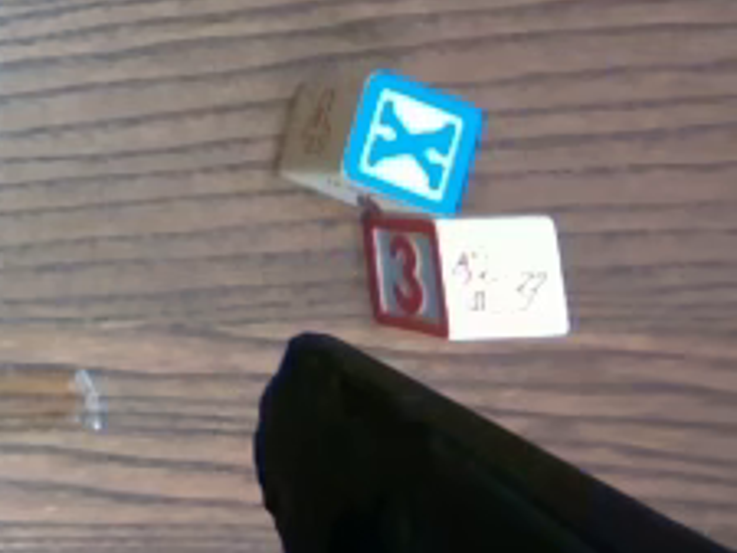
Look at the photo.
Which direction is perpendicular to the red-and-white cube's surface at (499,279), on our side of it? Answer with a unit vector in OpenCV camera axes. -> (0.54, 0.09, -0.84)
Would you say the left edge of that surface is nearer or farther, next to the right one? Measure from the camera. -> nearer
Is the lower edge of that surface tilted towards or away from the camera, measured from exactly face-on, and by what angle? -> 6 deg away
